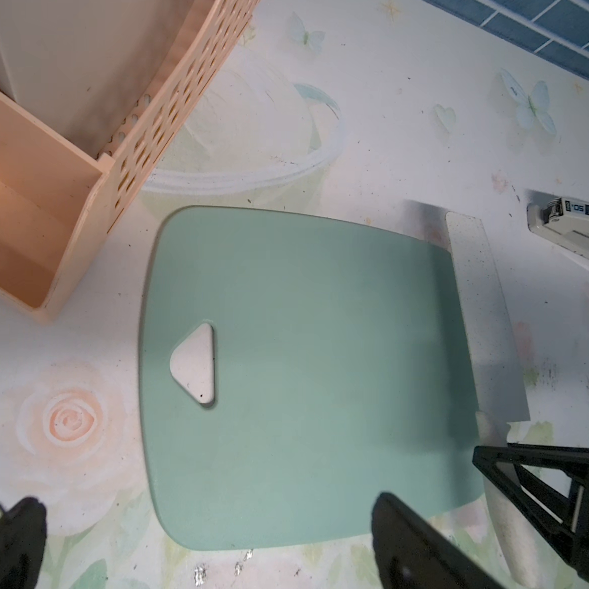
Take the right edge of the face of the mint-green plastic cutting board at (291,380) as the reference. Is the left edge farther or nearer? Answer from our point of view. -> Nearer
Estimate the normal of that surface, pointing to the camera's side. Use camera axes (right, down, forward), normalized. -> [0.54, -0.18, -0.82]
